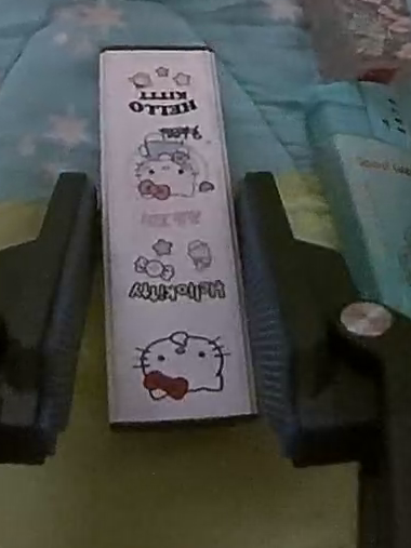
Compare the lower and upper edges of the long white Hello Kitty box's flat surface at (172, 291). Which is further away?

upper

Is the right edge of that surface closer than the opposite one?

no

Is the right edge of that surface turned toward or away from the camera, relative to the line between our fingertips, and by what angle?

8 degrees away

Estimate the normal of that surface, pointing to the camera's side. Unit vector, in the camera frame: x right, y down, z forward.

(0.21, -0.19, -0.96)

